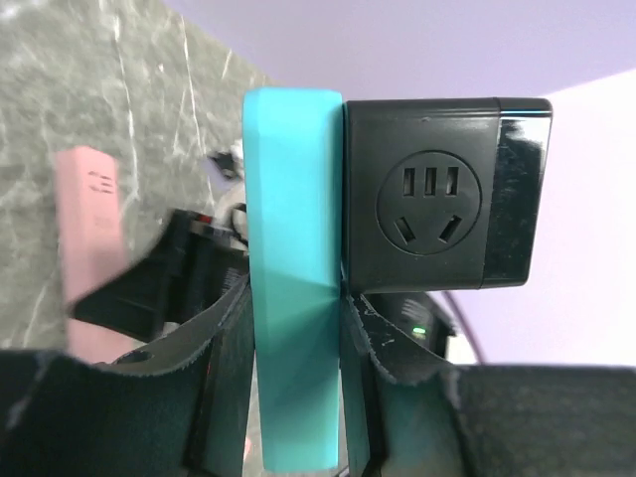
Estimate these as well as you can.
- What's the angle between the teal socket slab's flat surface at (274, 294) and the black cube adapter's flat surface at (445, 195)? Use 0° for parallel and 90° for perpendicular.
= 1 deg
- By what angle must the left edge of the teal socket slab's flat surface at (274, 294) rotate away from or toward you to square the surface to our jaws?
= Turn it away from me by 2 deg
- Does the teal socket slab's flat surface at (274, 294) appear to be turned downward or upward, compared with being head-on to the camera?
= Downward
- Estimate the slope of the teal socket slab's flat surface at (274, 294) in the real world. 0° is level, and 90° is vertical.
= 60 deg
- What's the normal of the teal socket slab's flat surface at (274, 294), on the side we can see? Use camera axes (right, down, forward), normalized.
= x=0.02, y=0.24, z=-0.97
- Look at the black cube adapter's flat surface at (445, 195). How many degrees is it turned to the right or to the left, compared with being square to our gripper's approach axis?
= To the right by 1 deg
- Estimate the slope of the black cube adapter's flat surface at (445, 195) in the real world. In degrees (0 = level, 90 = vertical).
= 61 deg
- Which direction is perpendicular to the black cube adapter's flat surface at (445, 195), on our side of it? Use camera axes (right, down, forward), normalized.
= x=0.01, y=0.23, z=-0.97
